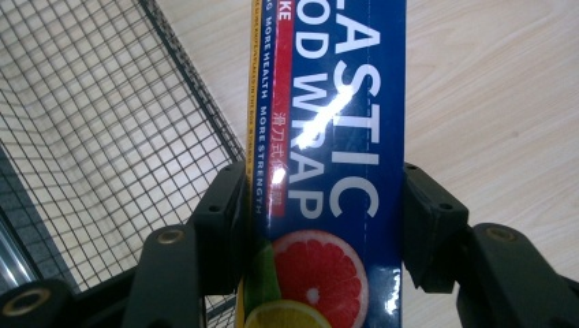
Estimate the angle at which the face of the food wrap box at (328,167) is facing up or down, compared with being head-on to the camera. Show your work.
Normal (right, down, forward): [0.05, -0.12, -0.99]
Result: 6° up
